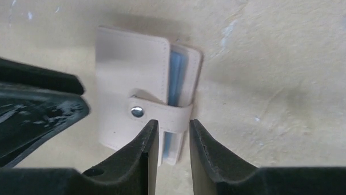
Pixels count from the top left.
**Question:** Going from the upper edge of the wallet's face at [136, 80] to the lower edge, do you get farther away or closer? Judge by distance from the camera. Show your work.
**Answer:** Normal (right, down, forward): (-0.41, 0.32, -0.85)
Result: farther away

